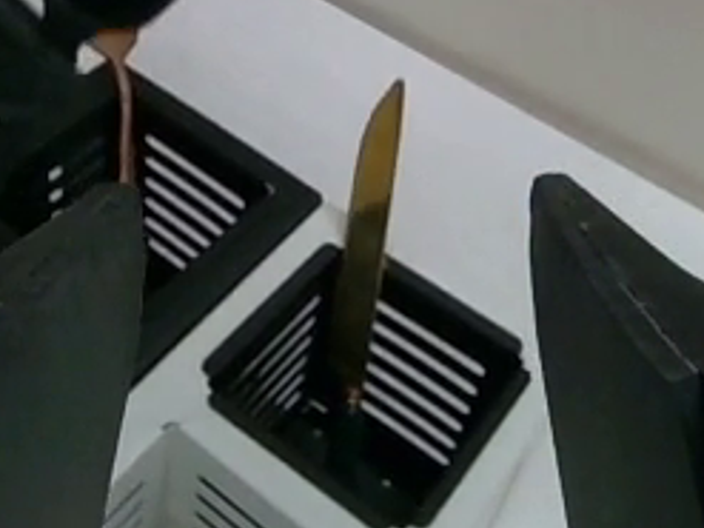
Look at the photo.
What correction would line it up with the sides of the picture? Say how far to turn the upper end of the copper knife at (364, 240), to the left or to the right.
turn it 9 deg left
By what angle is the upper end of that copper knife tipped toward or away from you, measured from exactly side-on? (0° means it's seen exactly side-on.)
17 deg toward
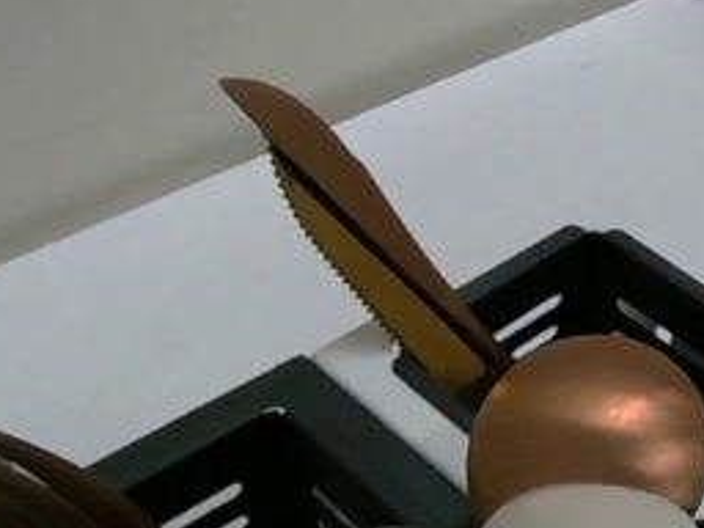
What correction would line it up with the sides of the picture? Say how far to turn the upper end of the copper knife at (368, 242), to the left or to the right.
turn it 37 deg right
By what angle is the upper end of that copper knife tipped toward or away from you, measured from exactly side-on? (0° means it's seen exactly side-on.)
20 deg toward
